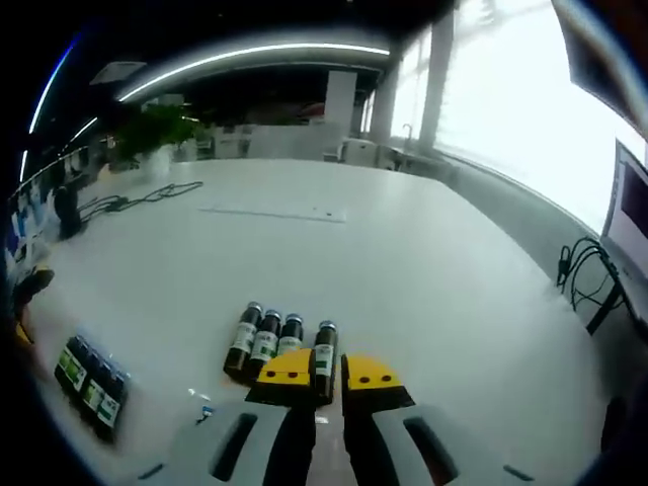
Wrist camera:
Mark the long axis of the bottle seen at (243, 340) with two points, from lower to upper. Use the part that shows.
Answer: (230, 377) and (257, 302)
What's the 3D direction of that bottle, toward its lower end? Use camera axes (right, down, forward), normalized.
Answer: x=-0.08, y=0.51, z=-0.86
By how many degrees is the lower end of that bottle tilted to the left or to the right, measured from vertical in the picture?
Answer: 20° to the left.
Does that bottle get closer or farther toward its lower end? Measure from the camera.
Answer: Closer.
